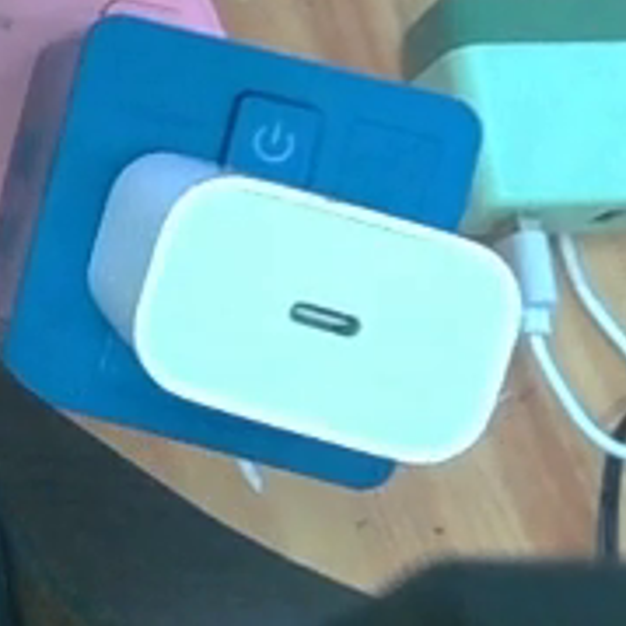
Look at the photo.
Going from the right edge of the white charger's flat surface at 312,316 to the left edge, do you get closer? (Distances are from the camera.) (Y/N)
Y
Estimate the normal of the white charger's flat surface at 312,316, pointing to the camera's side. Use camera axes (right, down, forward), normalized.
(0.29, 0.16, -0.95)
